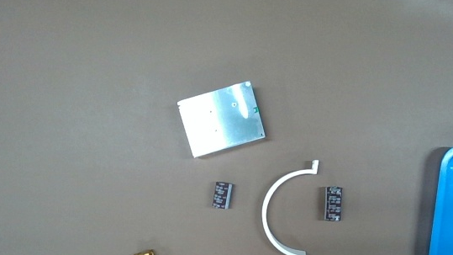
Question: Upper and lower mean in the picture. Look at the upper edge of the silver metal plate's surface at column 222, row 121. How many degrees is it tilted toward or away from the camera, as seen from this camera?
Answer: 7 degrees away

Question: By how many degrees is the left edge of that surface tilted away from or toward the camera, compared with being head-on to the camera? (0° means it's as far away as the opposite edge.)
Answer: 5 degrees away

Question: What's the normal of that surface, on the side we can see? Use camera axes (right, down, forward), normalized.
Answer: [-0.07, -0.10, -0.99]

